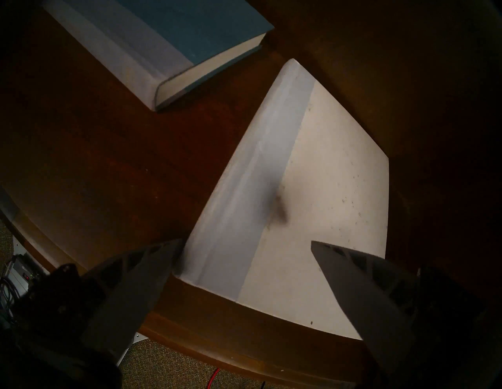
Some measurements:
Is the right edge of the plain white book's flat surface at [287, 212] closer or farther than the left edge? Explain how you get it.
Normal (right, down, forward): x=0.49, y=-0.21, z=-0.84
Result: Farther.
